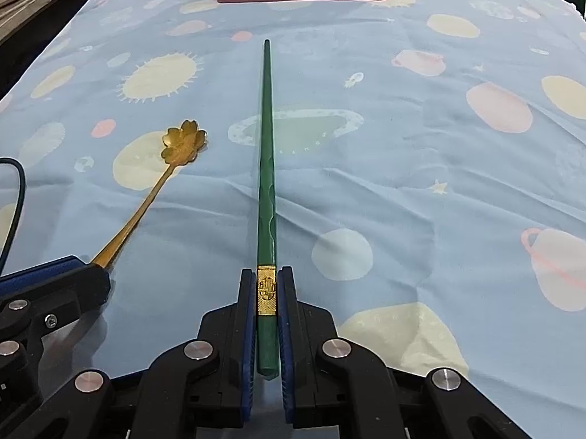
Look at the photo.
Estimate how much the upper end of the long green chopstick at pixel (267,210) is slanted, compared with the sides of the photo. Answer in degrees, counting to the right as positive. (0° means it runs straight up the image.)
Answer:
0
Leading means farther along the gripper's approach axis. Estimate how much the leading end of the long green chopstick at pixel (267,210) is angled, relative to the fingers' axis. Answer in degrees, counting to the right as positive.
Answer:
0
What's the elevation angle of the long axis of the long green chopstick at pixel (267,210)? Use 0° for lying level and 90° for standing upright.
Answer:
4°
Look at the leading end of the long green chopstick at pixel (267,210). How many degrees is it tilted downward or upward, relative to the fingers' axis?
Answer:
Up by 32°
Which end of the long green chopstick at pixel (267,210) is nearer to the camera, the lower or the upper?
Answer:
Lower
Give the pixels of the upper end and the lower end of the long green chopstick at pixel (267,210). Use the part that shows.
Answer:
(267,40) and (267,379)
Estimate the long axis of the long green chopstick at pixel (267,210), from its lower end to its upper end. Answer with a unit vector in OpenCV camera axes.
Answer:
x=-0.05, y=-0.78, z=0.63
